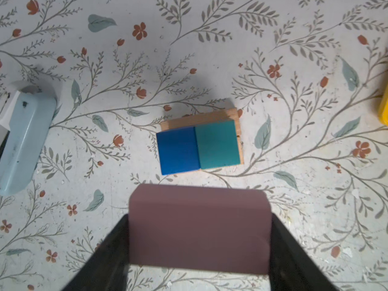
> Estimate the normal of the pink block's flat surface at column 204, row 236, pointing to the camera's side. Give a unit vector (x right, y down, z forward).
x=-0.08, y=0.17, z=-0.98
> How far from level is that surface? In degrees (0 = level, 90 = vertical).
3 degrees
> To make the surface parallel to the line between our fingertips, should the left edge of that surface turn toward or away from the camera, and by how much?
turn it toward the camera by 4 degrees
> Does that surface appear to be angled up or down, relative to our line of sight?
down
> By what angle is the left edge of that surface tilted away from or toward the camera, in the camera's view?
away by 2 degrees
